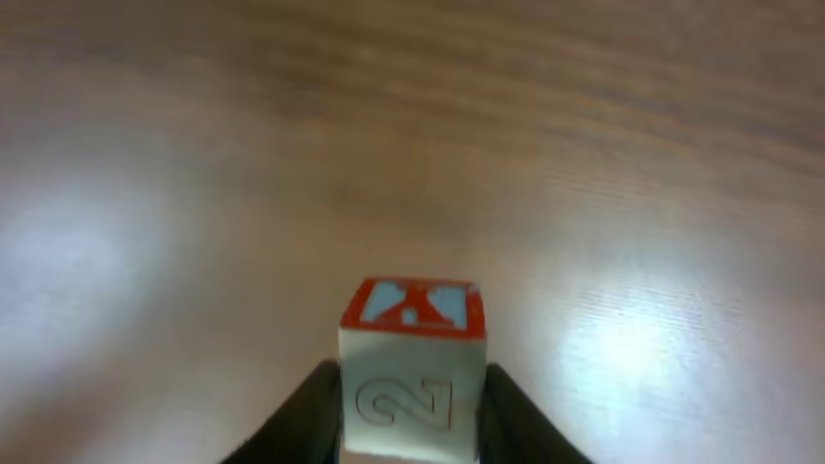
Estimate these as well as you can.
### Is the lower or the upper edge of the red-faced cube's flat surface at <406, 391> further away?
the lower edge

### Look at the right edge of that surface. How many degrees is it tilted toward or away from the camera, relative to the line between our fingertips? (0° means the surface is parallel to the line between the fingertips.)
7° toward the camera

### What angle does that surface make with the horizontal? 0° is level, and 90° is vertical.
7°

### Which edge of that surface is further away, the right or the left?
the left edge

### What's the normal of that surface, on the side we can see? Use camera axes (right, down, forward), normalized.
[-0.11, 0.22, -0.97]

